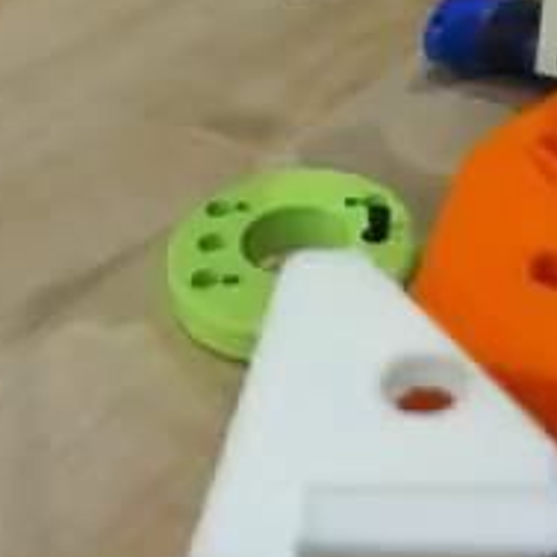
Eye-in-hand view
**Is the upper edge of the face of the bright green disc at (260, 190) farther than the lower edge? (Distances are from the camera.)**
yes

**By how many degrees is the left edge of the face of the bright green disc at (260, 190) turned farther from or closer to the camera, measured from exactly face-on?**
8° farther from the camera

